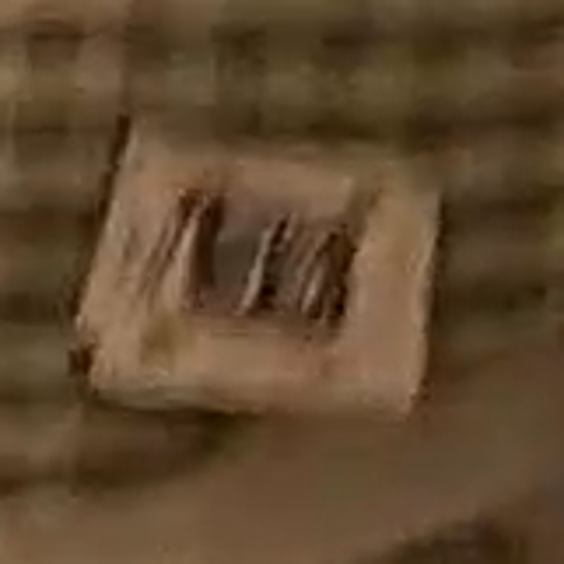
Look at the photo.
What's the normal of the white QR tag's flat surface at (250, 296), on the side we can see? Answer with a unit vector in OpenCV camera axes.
(0.10, -0.46, -0.88)
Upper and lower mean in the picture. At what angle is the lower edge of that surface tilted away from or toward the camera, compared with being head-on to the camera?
27 degrees toward
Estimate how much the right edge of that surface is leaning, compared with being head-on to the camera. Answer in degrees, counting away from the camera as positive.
6
